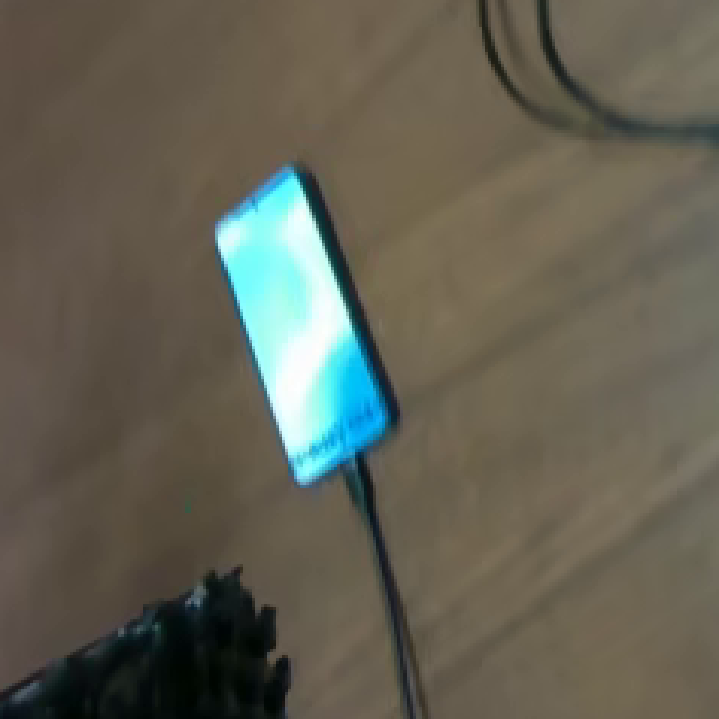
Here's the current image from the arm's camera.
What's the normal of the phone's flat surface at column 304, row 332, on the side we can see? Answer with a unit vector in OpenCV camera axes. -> x=-0.73, y=0.01, z=-0.68
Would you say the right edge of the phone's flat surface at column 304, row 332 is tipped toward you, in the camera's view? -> Yes
